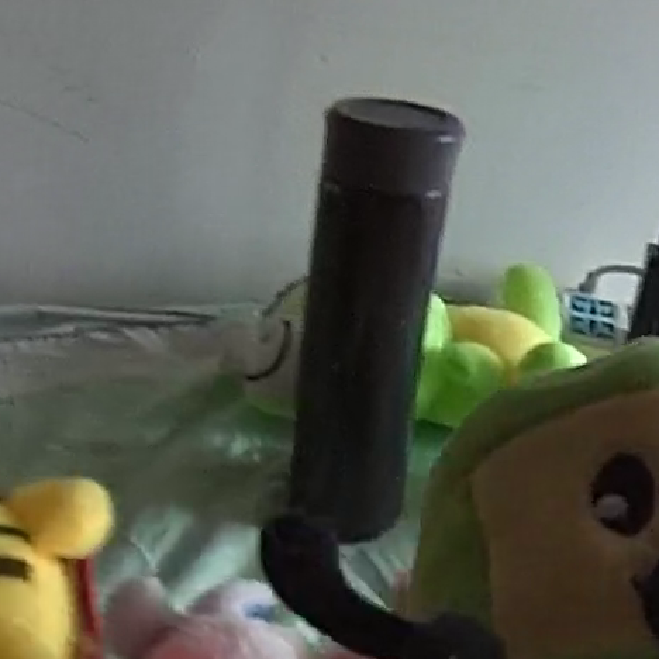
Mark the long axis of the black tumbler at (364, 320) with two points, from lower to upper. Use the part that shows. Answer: (340, 541) and (399, 101)
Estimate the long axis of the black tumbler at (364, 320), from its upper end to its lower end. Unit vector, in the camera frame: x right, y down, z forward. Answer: (-0.09, 0.90, 0.42)
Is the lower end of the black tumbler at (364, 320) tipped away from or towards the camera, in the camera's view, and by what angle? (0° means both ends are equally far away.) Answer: 26° away from the camera
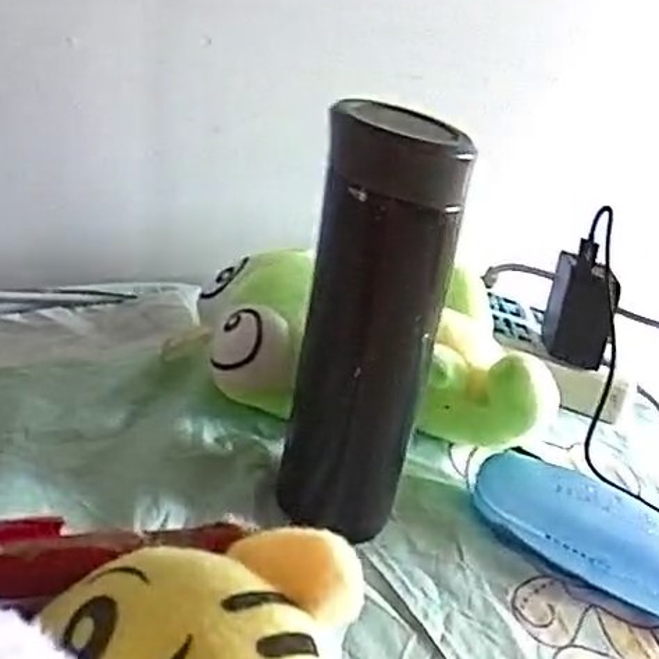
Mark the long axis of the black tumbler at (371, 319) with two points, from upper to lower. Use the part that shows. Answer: (403, 108) and (324, 531)
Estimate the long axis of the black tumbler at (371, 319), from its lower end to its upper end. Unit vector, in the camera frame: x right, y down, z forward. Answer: (0.20, -0.88, -0.42)
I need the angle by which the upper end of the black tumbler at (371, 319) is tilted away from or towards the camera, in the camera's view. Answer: 25° towards the camera
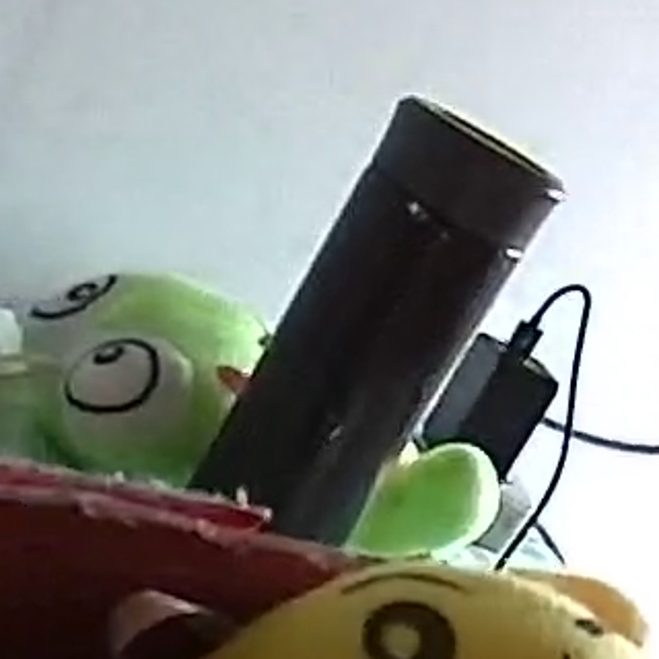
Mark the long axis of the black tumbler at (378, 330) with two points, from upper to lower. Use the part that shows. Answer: (494, 136) and (261, 525)
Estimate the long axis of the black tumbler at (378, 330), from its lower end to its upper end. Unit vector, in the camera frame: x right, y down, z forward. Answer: (0.49, -0.84, -0.24)
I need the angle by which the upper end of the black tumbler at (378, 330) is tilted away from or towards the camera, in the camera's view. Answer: 13° towards the camera
